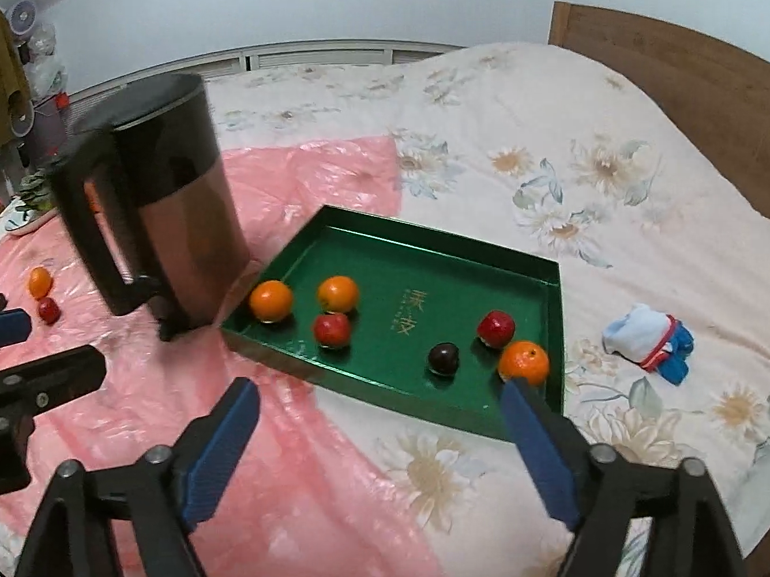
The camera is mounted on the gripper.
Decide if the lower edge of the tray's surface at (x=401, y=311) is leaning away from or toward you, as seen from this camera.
toward
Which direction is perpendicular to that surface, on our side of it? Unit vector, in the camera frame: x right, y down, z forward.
(0.06, -0.71, -0.70)
